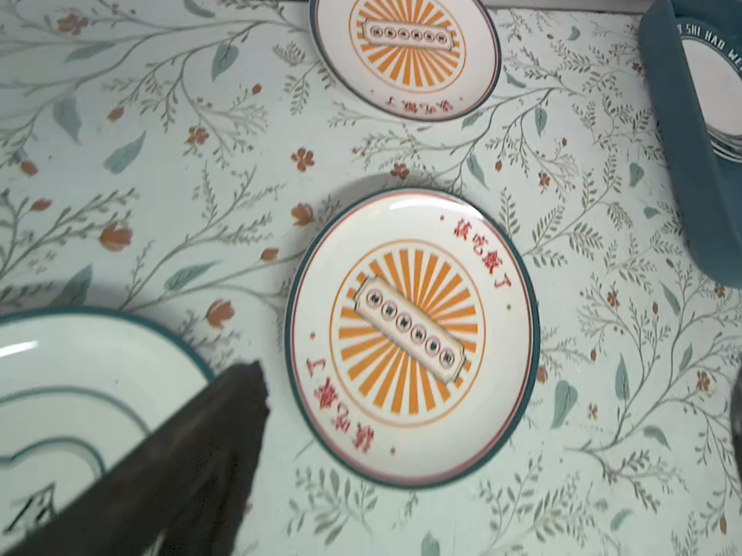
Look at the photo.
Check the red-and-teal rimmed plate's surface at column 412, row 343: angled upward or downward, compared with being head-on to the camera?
up
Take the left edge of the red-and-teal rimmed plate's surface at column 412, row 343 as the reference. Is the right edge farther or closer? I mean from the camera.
farther
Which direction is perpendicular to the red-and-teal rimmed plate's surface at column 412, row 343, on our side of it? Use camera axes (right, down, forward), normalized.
x=0.24, y=-0.23, z=-0.94
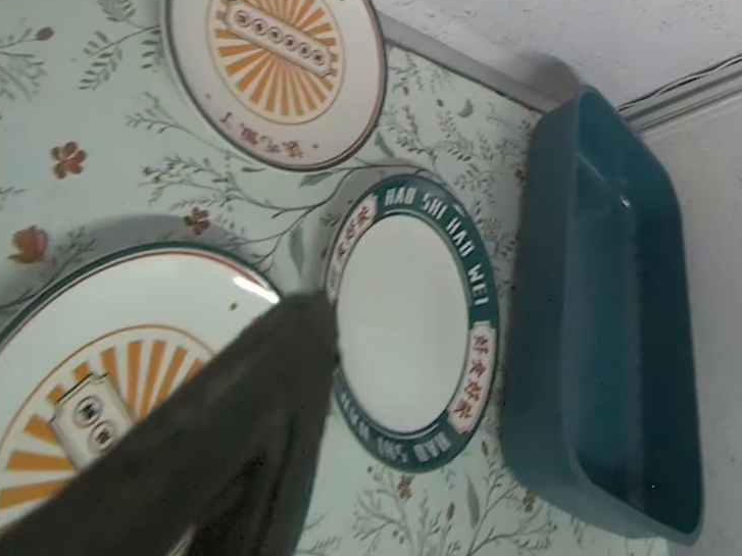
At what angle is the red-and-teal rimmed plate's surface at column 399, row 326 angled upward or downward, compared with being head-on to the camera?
12° up
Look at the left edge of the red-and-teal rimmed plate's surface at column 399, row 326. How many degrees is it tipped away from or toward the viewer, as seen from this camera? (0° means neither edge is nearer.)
47° toward
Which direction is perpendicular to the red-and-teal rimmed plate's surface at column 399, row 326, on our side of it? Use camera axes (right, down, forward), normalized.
x=0.70, y=-0.17, z=-0.69
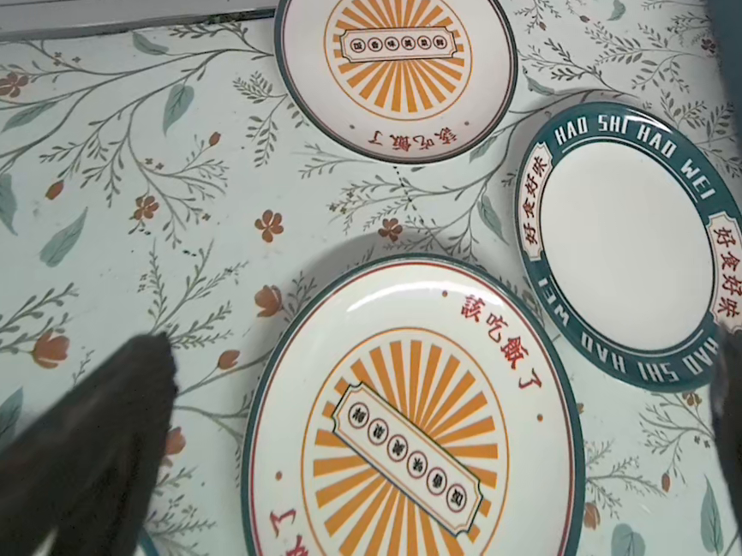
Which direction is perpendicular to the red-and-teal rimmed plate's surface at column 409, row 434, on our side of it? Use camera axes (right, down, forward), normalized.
x=0.17, y=-0.17, z=-0.97
